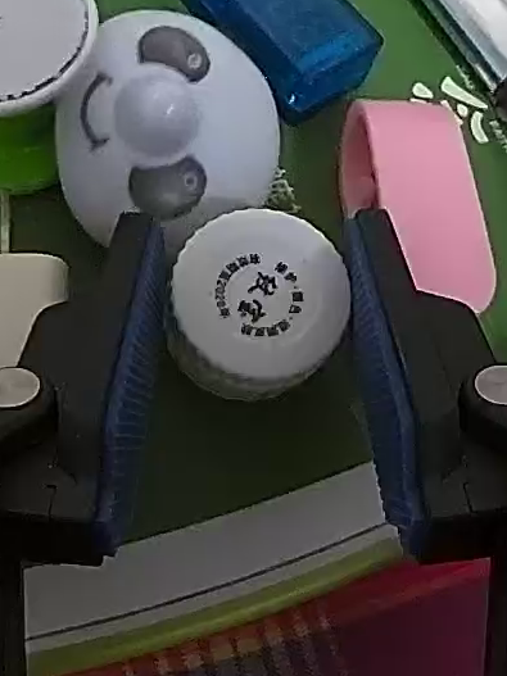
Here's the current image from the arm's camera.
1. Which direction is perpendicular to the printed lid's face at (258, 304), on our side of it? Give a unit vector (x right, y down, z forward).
(0.09, -0.06, -0.99)
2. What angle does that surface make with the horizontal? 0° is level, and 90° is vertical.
14 deg
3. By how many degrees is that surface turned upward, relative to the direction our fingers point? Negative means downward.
41
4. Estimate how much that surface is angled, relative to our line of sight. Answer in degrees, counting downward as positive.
-6
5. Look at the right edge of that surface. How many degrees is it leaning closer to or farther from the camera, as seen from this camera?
6 deg farther
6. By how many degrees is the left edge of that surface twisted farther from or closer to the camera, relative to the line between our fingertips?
4 deg closer
